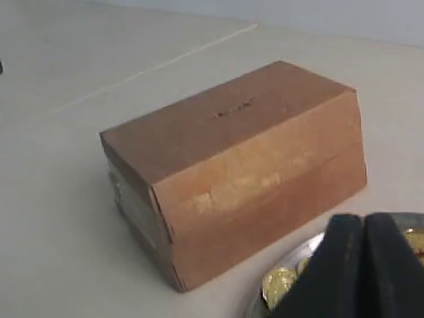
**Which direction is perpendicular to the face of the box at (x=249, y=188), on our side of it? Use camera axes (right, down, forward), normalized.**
x=0.43, y=0.36, z=-0.83

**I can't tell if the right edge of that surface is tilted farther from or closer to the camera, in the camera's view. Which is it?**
farther from the camera

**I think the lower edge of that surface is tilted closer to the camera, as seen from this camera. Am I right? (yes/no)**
no

